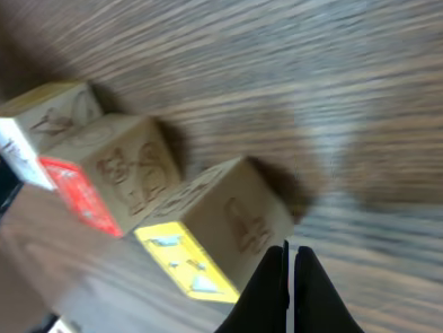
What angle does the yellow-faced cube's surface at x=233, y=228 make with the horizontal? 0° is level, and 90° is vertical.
89°.

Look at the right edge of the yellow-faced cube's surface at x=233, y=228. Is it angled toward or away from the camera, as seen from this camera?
Away.

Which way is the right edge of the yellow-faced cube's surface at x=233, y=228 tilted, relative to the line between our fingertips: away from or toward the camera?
Away.

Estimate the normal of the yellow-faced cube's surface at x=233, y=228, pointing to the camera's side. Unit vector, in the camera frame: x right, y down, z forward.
x=0.55, y=-0.21, z=-0.81

